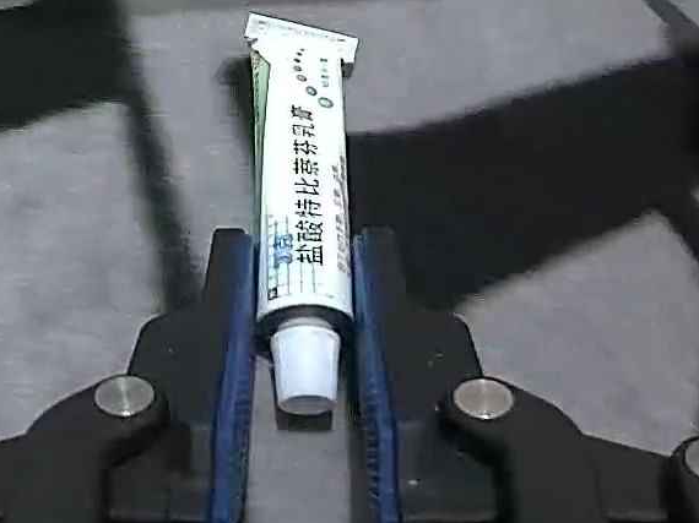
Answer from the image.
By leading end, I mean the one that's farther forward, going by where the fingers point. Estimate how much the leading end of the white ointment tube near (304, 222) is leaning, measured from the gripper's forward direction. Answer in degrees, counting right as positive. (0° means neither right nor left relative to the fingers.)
-1

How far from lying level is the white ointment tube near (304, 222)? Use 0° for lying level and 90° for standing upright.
4 degrees

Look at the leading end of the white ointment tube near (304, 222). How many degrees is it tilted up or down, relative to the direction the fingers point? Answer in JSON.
{"direction": "up", "degrees": 32}

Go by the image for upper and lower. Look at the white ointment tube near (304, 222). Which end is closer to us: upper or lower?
lower

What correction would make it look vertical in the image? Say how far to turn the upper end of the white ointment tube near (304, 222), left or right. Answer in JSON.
{"turn": "right", "degrees": 1}

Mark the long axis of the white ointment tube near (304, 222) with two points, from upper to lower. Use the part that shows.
(301, 13) and (307, 429)

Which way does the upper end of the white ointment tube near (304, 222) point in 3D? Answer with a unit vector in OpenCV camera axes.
(-0.04, -0.89, 0.46)

